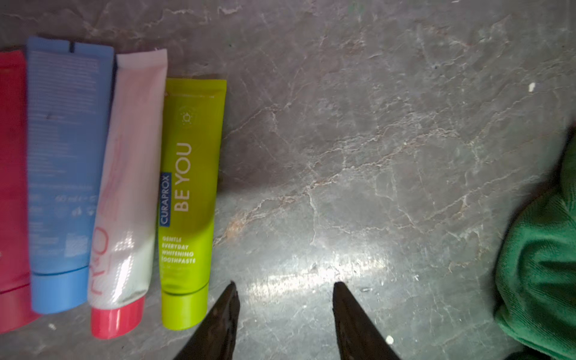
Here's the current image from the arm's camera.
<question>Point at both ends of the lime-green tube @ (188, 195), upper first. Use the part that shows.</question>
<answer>(194, 72) and (181, 329)</answer>
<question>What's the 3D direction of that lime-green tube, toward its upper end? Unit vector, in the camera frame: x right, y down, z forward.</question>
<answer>x=0.05, y=-1.00, z=0.01</answer>
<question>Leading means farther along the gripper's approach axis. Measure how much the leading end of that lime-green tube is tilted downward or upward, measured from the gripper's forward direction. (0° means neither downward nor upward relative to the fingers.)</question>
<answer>upward by 62°</answer>
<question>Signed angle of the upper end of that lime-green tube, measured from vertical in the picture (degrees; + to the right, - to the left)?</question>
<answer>3</answer>
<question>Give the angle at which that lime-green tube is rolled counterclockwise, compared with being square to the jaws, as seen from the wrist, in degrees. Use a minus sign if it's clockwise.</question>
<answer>-3</answer>
